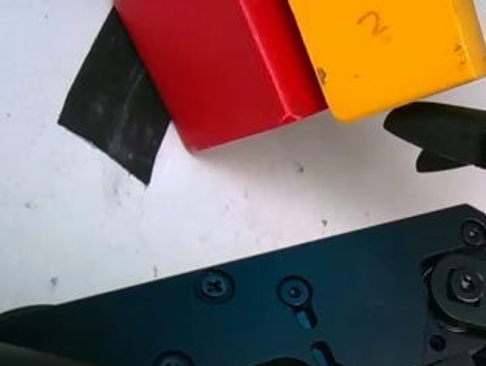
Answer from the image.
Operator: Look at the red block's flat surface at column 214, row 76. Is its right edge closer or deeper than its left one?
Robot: closer
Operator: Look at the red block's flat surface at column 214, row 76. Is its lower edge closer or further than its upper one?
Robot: further
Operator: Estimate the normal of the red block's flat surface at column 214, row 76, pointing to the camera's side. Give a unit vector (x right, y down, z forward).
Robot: (-0.63, 0.31, -0.71)
